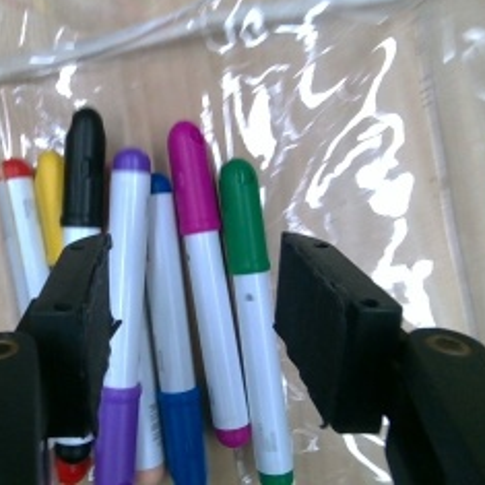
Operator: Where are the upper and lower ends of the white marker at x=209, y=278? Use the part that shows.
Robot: x=186, y=121 and x=233, y=447
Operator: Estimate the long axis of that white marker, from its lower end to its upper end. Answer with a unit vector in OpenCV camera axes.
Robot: [-0.14, -0.99, -0.04]
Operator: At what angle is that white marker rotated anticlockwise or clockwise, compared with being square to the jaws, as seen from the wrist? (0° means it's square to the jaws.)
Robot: 9° anticlockwise
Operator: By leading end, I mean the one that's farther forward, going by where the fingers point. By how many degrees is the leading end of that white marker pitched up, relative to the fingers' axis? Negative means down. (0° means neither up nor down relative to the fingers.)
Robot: 72
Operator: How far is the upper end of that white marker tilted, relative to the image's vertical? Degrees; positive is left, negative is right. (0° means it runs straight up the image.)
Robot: 8
